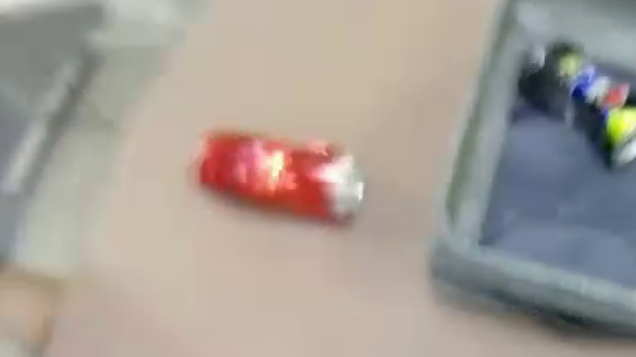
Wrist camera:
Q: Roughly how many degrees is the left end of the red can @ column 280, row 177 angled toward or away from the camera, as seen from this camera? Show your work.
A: Ends: left column 197, row 158; right column 362, row 198
Axis, right to left (right, down, forward): (-0.92, -0.26, 0.31)
Result: 22° away.
